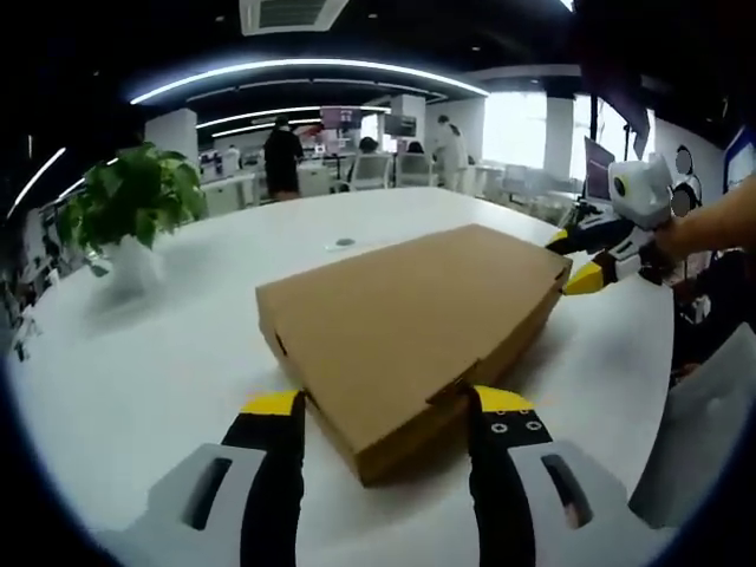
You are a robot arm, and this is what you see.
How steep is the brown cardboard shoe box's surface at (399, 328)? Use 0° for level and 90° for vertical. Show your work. Normal (right, down, forward): x=0.02, y=-0.84, z=-0.54
Up: x=-0.02, y=-0.85, z=-0.52
Result: 3°
